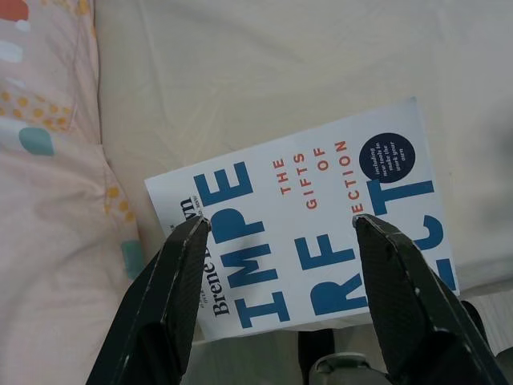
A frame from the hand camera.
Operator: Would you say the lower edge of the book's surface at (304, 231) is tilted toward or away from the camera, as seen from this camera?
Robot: Away from the camera
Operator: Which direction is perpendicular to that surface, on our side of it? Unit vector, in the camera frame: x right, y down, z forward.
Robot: (-0.12, 0.13, -0.98)
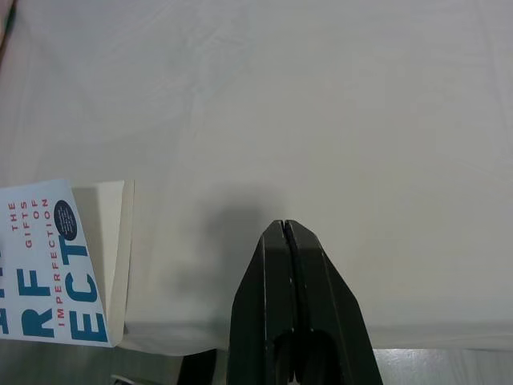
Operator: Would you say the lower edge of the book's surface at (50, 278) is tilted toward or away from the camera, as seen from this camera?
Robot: Away from the camera
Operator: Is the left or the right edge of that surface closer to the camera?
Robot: The right edge
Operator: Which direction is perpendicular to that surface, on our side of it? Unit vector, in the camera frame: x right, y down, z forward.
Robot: (-0.35, 0.08, -0.93)
